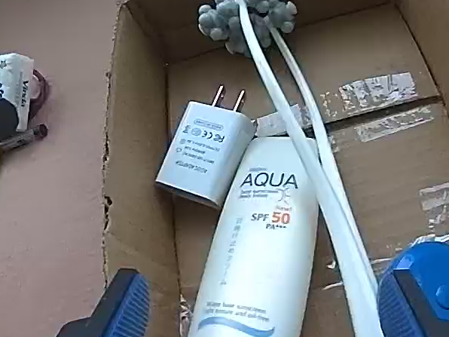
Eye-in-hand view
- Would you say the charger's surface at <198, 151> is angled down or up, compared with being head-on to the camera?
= up
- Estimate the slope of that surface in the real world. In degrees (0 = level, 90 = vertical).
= 8°
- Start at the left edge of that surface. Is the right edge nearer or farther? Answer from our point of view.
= nearer
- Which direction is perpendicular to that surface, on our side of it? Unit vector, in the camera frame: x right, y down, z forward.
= [-0.28, -0.34, -0.90]
